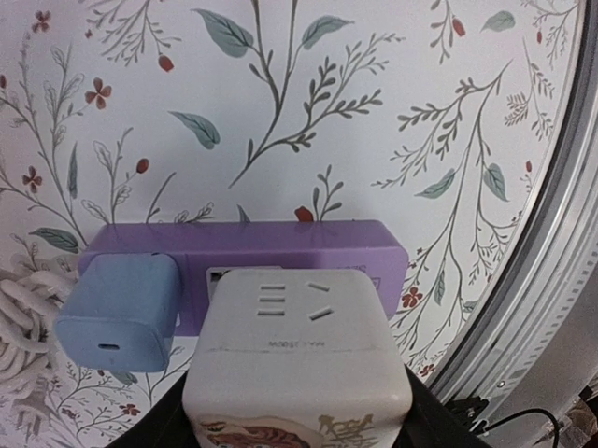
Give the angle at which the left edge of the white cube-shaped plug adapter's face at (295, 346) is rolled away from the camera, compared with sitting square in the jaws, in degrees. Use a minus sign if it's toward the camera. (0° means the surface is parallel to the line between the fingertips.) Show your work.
Normal (right, down, forward): x=0.02, y=-0.91, z=-0.40
Line between the fingertips: x=1.00, y=0.00, z=0.01
Result: -1
